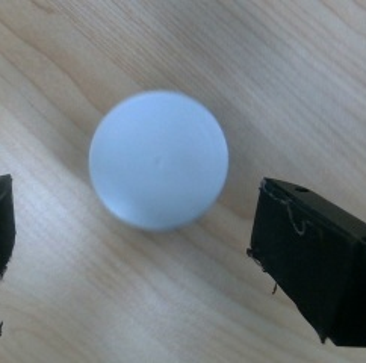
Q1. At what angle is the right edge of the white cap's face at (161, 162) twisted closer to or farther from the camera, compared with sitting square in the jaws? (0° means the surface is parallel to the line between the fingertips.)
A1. closer to the camera by 3°

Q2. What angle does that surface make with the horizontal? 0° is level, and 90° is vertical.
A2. 2°

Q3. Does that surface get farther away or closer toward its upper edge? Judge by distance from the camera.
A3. closer

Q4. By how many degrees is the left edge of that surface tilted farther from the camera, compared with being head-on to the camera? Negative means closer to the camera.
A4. -7

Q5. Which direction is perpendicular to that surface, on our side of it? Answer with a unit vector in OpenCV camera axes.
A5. (0.19, 0.21, -0.96)

